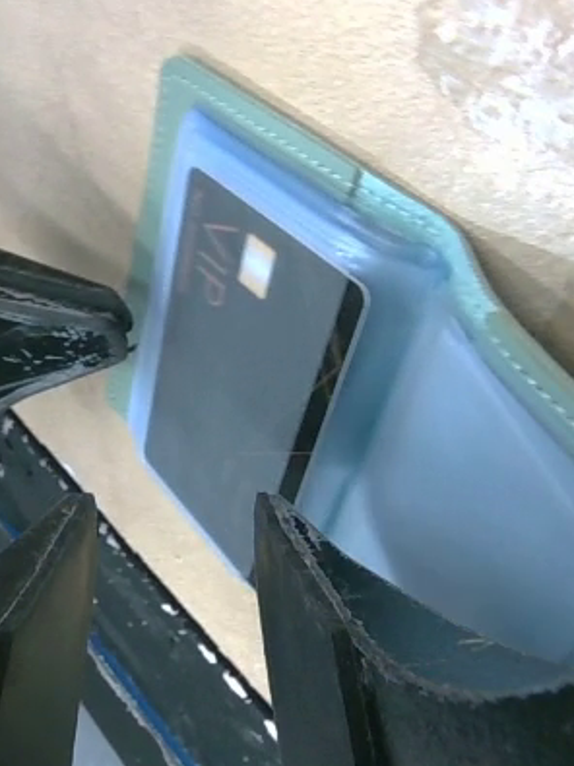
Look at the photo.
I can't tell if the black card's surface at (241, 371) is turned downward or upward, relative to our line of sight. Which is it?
down
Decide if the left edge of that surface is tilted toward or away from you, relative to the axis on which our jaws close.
away
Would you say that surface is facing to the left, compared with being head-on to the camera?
yep
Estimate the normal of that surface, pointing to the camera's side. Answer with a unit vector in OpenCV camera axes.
(-0.74, 0.24, -0.62)
